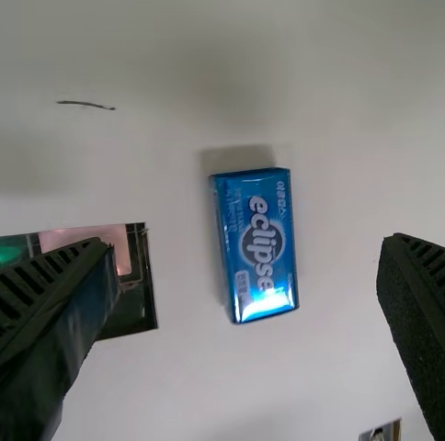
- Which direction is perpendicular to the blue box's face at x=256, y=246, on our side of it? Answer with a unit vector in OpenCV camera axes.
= (0.23, 0.20, -0.95)
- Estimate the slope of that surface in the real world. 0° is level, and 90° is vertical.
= 2 deg.
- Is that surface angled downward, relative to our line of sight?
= Yep.
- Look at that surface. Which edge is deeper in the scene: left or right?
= The right edge.
